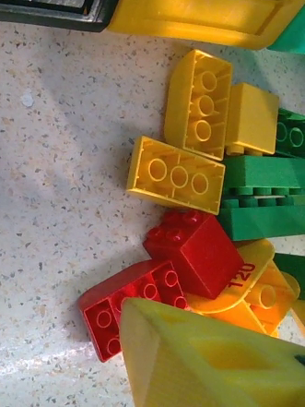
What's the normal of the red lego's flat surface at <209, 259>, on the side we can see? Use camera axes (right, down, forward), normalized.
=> (0.64, -0.02, -0.77)
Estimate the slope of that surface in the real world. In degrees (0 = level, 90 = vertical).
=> 0°.
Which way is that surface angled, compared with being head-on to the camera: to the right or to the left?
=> Right.
